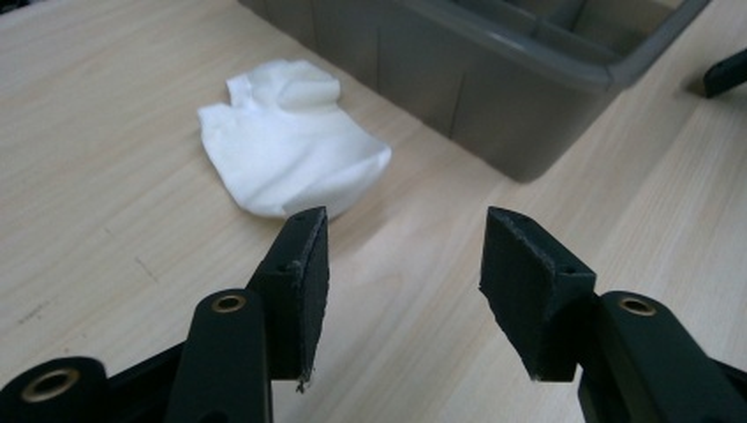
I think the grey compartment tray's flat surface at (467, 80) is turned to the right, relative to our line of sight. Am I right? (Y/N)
N

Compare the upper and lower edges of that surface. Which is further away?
The lower edge

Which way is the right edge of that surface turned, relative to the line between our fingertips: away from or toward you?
Toward me

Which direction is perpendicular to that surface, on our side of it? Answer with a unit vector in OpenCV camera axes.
(-0.68, 0.65, -0.34)

